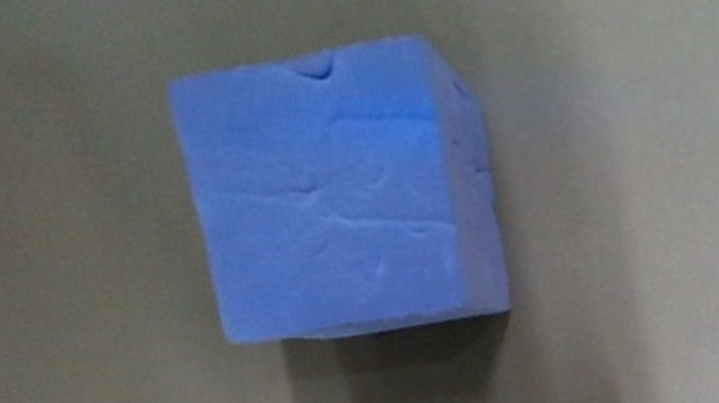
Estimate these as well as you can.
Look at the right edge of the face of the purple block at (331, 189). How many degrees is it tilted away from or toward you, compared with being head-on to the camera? 22 degrees toward
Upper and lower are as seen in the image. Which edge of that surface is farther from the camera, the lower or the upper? upper
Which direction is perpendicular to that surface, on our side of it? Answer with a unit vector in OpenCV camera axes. [-0.35, -0.14, -0.93]
